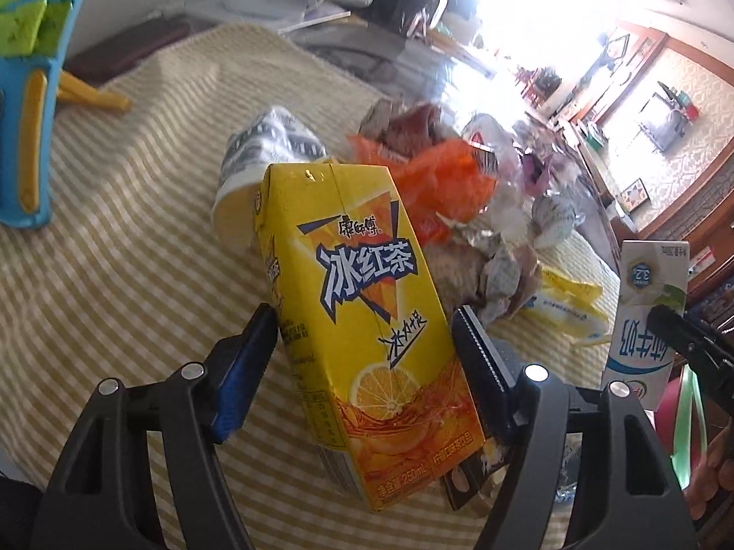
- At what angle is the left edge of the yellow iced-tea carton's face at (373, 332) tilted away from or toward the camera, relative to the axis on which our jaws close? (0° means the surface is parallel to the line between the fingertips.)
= 23° toward the camera.
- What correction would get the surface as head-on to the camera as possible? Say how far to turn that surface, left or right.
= Turn it 26° left.
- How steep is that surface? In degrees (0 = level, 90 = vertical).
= 11°.
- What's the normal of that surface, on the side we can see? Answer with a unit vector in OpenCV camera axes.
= (0.41, -0.29, -0.86)
